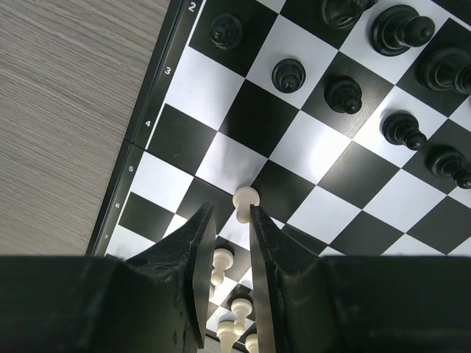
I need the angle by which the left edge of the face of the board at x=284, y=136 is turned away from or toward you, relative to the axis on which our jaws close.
8 degrees away
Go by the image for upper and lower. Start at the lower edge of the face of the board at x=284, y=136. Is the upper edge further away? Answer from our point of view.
no
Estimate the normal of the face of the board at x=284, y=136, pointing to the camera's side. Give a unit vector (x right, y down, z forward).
[-0.14, 0.47, -0.87]
